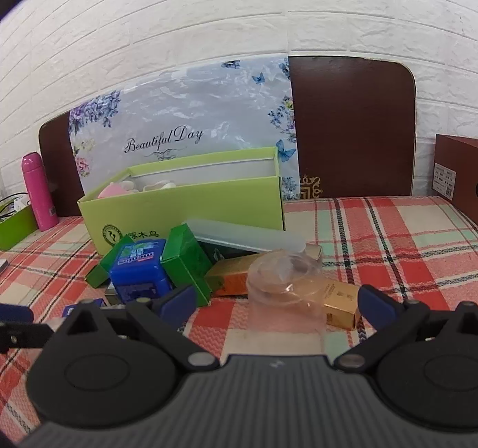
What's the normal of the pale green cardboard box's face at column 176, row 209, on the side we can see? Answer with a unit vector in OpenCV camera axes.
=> x=-0.13, y=0.45, z=-0.88
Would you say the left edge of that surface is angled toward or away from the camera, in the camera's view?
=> away from the camera
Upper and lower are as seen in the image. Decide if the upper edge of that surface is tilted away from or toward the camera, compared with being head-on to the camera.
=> toward the camera
